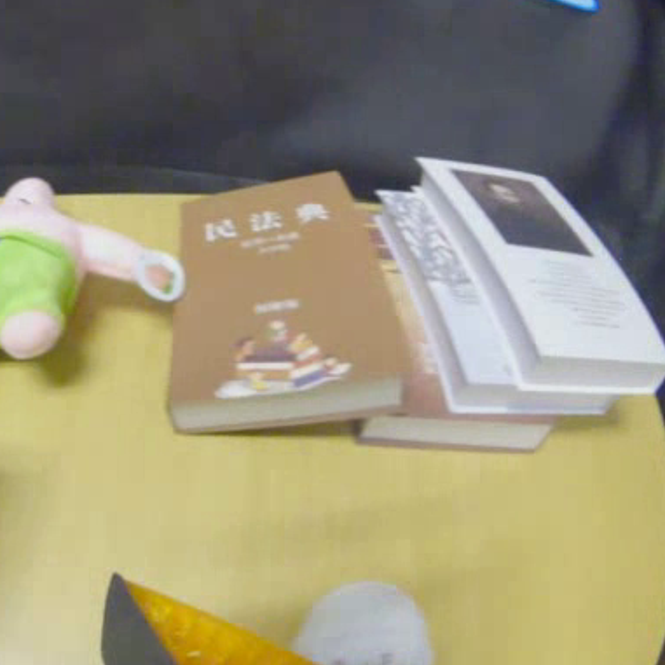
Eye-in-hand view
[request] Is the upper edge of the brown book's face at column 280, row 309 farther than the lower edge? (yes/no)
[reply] Yes
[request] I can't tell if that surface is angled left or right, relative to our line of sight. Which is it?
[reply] Left
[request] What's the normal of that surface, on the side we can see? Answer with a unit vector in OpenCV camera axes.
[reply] [-0.08, -0.67, -0.74]
